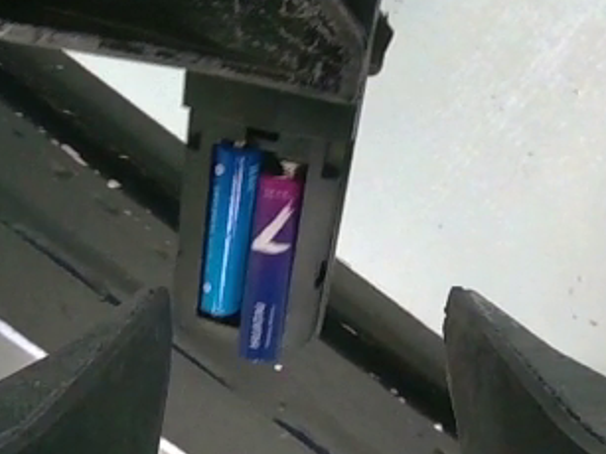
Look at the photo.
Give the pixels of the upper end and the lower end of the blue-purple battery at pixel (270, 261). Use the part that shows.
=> (283, 164) and (256, 361)
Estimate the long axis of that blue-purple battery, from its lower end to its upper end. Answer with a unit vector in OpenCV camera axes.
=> x=0.14, y=-0.96, z=-0.25
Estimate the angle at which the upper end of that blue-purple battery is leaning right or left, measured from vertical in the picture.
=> Right by 8°.
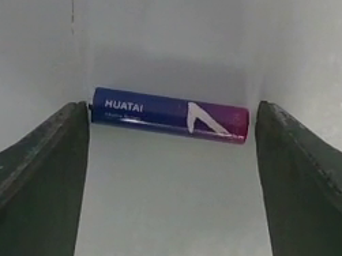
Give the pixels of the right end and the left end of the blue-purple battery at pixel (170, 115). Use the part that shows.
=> (248, 126) and (91, 104)
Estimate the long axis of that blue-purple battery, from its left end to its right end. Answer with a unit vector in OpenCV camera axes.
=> x=0.99, y=0.14, z=-0.03
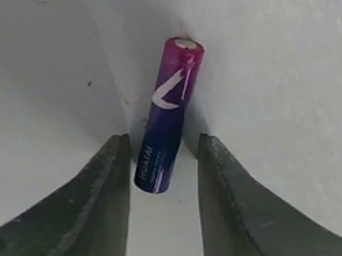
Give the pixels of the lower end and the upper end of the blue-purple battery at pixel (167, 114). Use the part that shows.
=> (149, 192) and (184, 38)
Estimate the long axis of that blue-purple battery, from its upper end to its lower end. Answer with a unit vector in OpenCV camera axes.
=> x=-0.20, y=0.89, z=0.41
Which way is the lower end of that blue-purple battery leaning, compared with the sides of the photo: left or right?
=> Left.
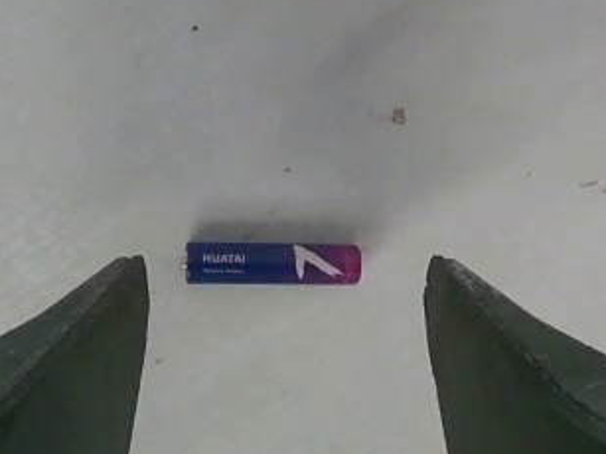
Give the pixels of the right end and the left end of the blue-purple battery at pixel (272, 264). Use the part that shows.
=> (360, 266) and (184, 263)
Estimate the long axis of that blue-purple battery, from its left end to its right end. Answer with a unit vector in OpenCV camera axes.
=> x=0.98, y=0.02, z=0.19
